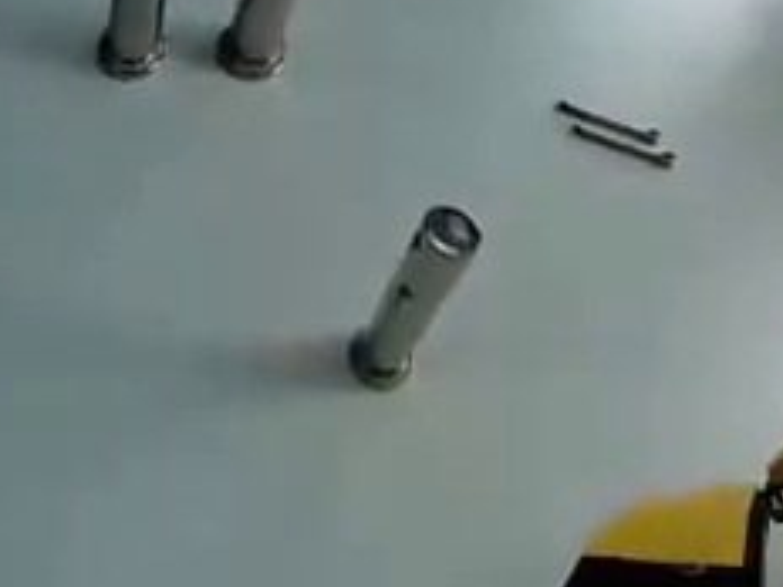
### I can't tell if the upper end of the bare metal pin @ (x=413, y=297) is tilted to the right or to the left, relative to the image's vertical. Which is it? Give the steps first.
Ends: upper (x=463, y=211); lower (x=365, y=384)
Result: Right

